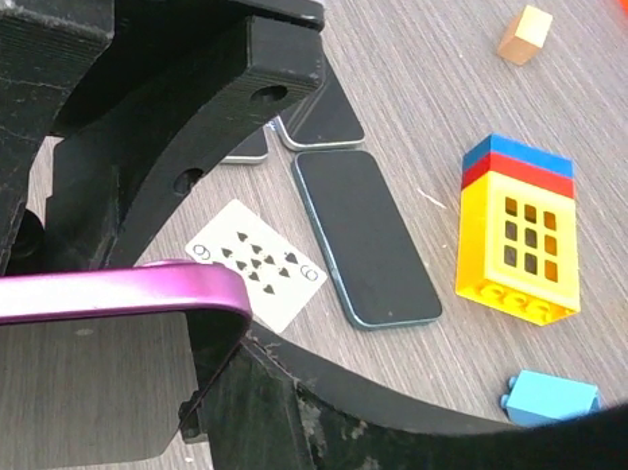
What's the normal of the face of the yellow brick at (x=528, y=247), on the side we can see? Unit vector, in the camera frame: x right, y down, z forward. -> (0.43, -0.46, -0.78)
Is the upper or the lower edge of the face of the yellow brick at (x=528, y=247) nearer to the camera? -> Lower
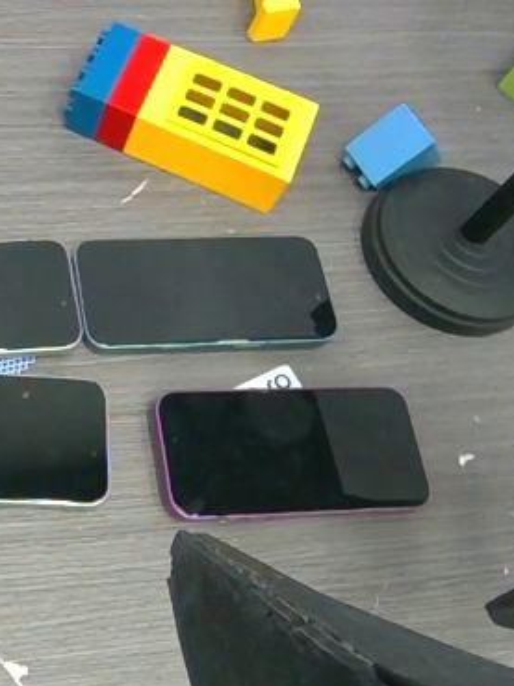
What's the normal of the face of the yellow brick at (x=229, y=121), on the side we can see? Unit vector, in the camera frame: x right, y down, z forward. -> (0.40, -0.43, -0.81)
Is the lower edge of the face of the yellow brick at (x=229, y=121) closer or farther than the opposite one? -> Closer
